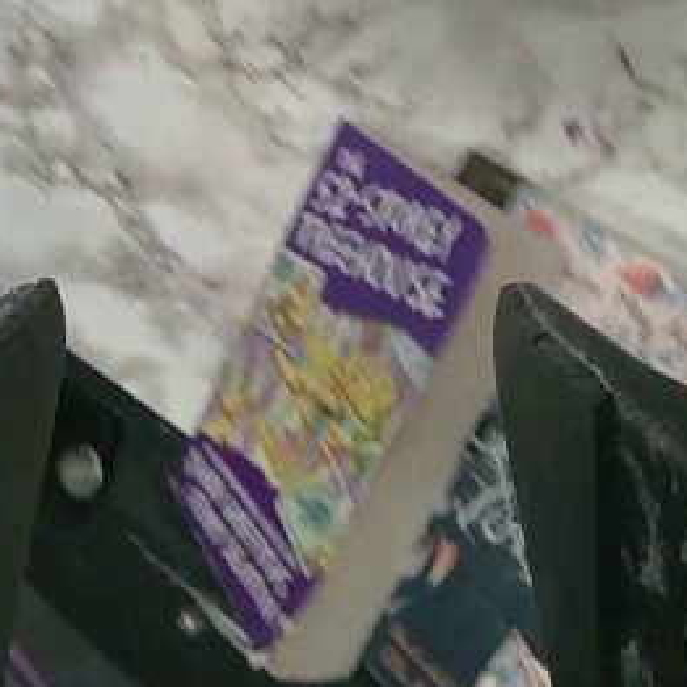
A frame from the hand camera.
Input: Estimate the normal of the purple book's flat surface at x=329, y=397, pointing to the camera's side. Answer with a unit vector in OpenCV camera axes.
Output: (-0.79, -0.18, -0.58)
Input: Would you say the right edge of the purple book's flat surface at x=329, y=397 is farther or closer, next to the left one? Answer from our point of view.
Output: Closer
